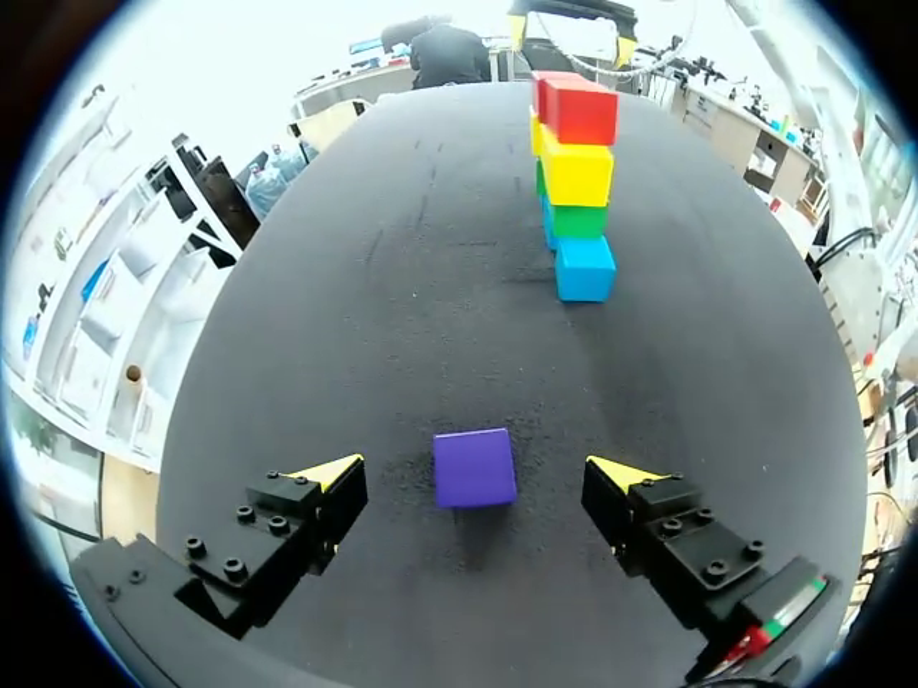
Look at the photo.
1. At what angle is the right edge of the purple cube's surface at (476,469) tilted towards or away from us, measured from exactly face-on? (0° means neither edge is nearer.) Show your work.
Normal (right, down, forward): x=-0.13, y=-0.49, z=-0.86
Result: Towards by 4°.
